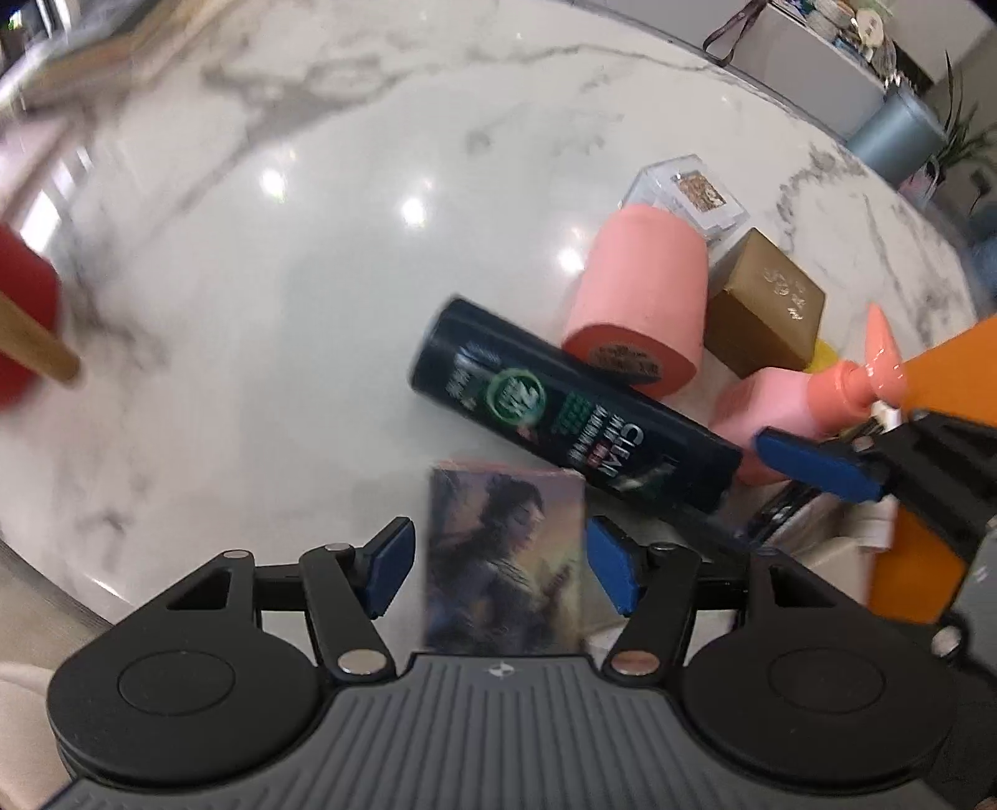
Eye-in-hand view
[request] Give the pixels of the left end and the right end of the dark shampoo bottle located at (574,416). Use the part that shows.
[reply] (424,335) and (722,499)
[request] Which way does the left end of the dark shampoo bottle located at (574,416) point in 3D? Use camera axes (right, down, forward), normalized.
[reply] [-0.88, -0.47, -0.02]
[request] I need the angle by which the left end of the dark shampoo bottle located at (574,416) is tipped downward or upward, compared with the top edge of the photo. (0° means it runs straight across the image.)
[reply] upward by 29 deg
